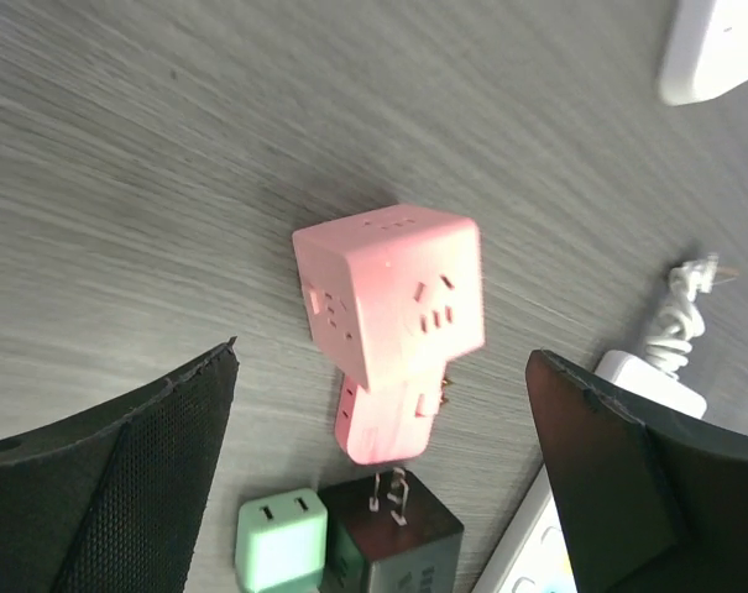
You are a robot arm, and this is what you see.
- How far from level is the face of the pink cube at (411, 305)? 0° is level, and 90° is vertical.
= 0 deg.
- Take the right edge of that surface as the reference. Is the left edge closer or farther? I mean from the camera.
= Closer.
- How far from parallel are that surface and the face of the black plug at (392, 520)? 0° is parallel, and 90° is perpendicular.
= 89 deg.
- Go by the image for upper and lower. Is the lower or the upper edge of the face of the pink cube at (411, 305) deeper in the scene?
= Lower.
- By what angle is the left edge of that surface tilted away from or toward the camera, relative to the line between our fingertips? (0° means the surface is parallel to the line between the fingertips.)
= Toward by 30 deg.
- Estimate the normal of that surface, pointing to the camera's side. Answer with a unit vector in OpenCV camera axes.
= (0.48, 0.27, -0.84)
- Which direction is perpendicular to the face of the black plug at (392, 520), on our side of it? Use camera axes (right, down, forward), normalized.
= (0.11, -0.96, -0.27)
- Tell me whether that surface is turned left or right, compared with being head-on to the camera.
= Right.
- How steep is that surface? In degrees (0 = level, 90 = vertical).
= 89 deg.
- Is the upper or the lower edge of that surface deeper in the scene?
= Upper.
